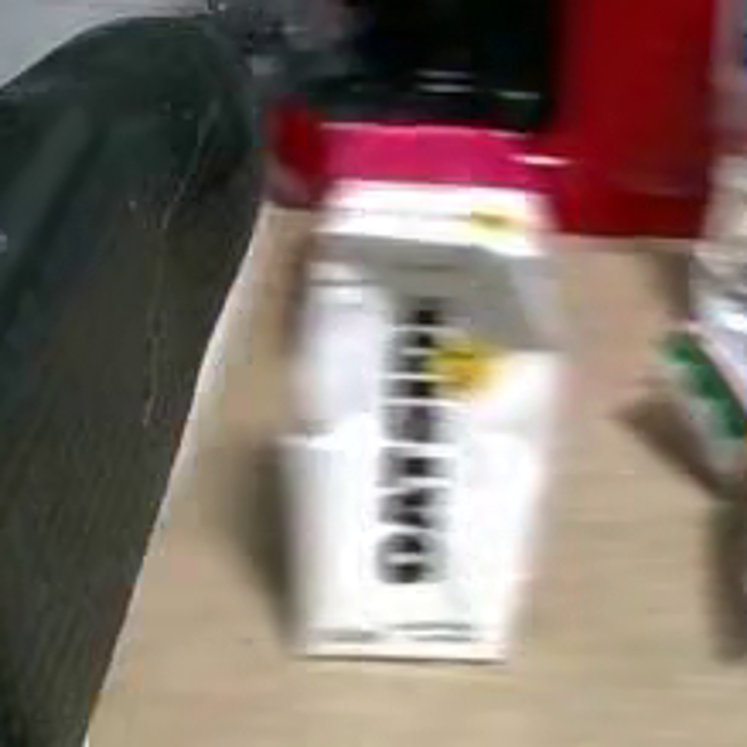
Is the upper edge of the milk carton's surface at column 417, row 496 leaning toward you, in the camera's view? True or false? true
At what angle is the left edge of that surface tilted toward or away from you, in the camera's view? 2° toward
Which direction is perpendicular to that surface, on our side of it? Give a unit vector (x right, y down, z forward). x=-0.01, y=0.28, z=-0.96
